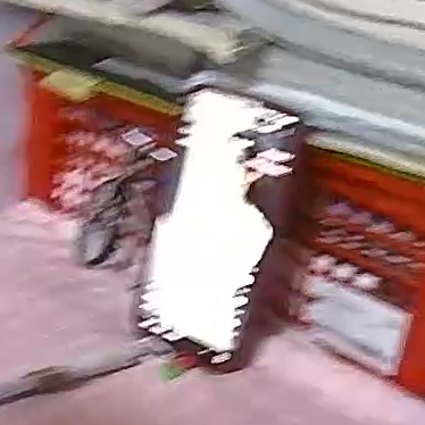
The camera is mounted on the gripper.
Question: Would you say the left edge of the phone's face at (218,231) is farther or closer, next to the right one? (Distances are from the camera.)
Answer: Farther

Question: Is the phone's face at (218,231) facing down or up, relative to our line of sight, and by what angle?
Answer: Down by 1 degree

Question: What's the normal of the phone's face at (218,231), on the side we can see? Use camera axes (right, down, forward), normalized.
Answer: (-0.54, -0.01, -0.84)

